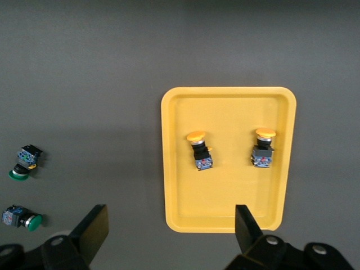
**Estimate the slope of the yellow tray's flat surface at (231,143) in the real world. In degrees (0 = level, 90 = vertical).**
0°.

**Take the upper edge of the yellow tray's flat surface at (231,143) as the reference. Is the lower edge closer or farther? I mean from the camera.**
Farther.

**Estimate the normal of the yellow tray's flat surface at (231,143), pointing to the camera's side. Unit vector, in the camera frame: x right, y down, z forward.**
(-0.04, 0.26, -0.96)

